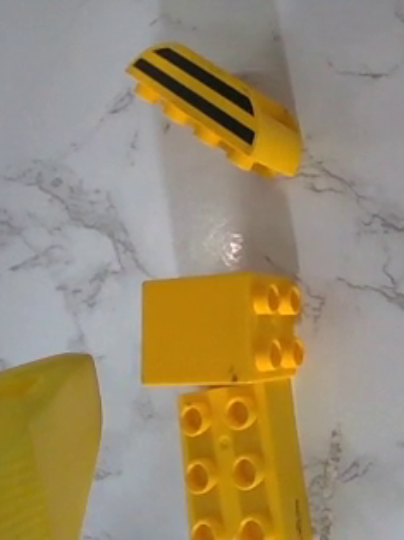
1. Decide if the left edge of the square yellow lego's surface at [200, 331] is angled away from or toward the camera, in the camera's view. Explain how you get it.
Normal (right, down, forward): [-0.53, -0.08, -0.85]
Result: away
